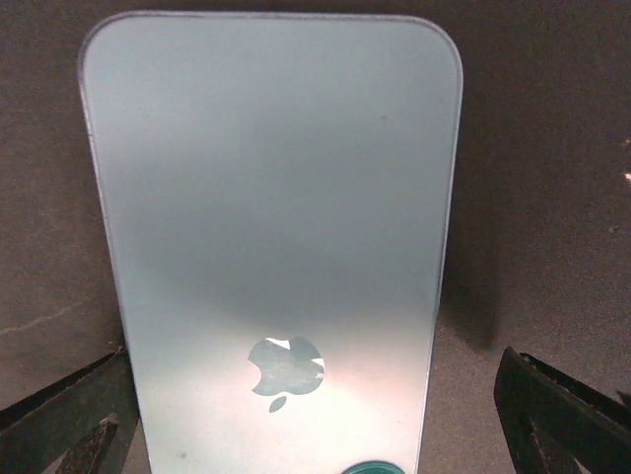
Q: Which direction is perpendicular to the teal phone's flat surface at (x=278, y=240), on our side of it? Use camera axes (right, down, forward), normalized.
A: x=0.09, y=0.29, z=-0.95
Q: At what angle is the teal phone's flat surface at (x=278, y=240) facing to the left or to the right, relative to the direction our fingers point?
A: 6 deg right
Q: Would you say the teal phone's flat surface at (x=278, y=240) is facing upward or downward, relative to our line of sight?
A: Down
